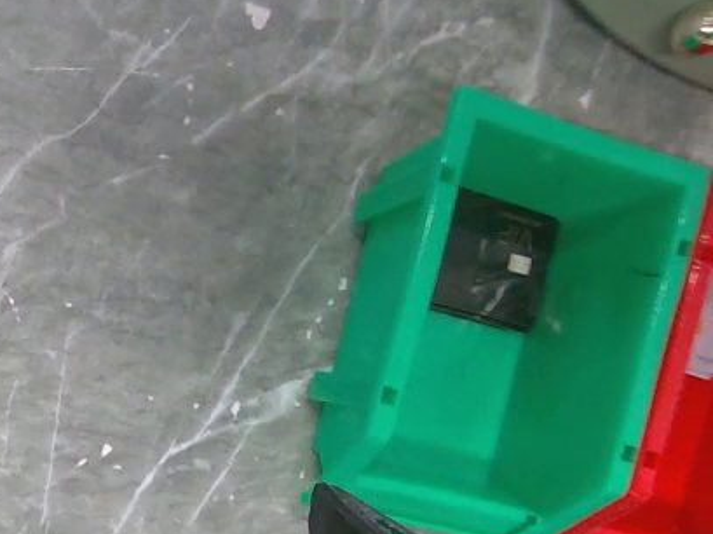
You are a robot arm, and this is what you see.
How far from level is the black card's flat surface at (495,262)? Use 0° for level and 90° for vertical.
2°
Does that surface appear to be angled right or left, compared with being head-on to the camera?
Right
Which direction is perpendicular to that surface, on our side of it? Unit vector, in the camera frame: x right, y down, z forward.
(0.40, -0.08, -0.91)
